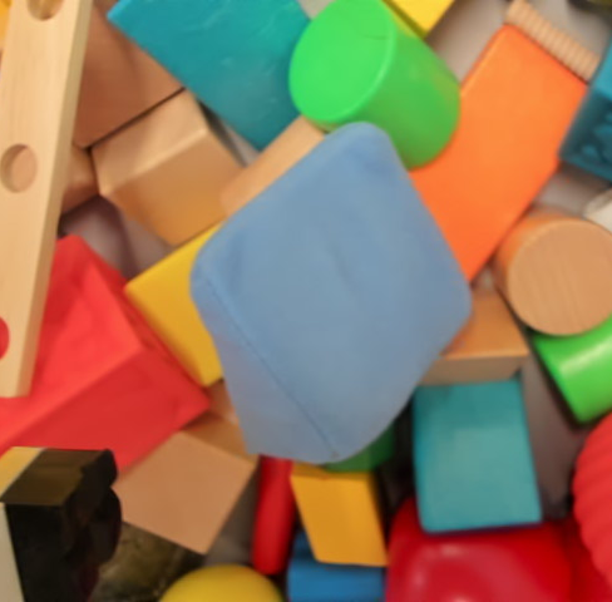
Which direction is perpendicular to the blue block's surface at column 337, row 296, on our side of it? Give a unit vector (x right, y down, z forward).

x=0.46, y=-0.04, z=-0.89

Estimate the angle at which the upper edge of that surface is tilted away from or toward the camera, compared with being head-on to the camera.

3° away from the camera.

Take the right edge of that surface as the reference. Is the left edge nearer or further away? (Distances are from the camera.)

Nearer.

